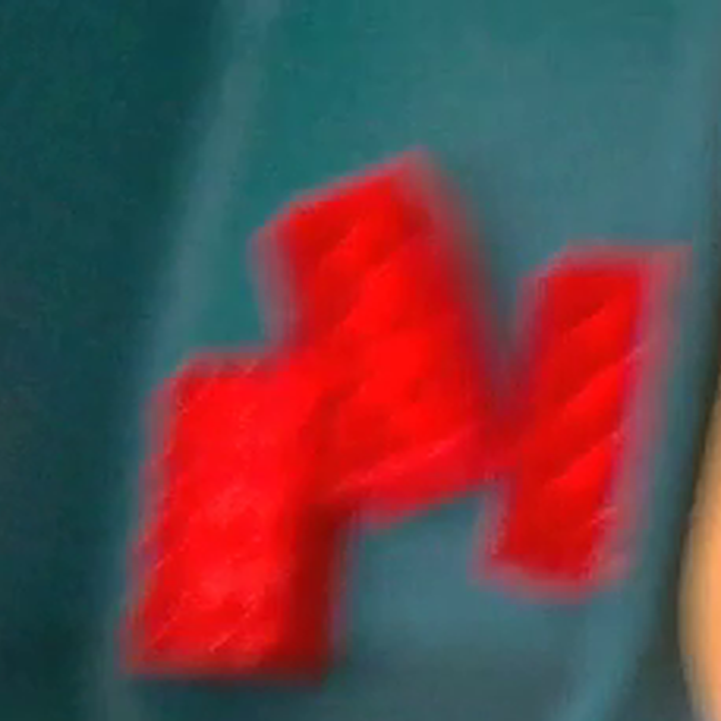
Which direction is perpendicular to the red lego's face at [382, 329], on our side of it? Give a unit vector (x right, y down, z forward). (-0.52, -0.37, -0.77)
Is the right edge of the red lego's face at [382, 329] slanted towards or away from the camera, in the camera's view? towards
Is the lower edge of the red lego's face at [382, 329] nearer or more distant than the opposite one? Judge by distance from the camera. nearer
